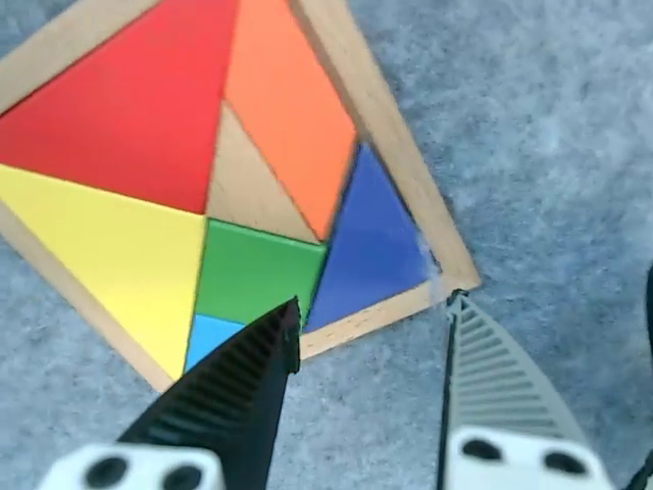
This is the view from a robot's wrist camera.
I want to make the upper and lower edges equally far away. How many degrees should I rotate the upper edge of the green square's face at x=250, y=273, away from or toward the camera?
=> Turn it away from the camera by 32°.
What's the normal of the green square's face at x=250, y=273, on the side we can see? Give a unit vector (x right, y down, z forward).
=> x=-0.03, y=0.47, z=-0.88
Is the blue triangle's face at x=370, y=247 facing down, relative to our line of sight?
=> Yes.
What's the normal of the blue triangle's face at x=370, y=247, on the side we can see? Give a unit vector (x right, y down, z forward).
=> x=-0.01, y=0.47, z=-0.88
